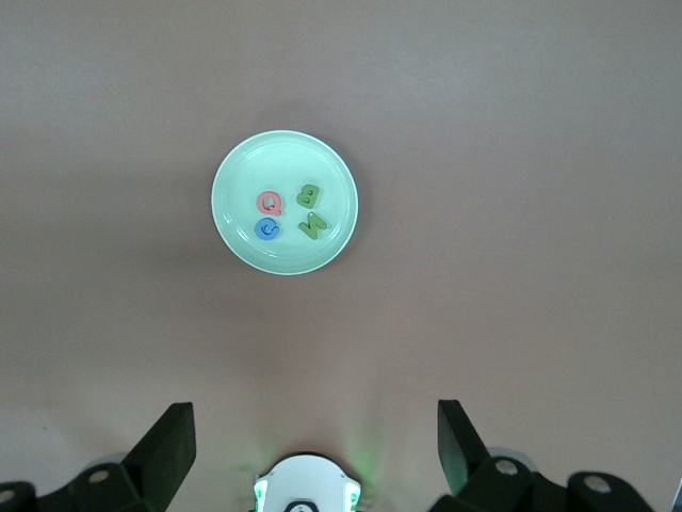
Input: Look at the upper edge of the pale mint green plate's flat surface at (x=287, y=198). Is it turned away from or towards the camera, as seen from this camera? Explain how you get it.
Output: Normal (right, down, forward): (-0.01, 0.29, -0.96)
Result: towards
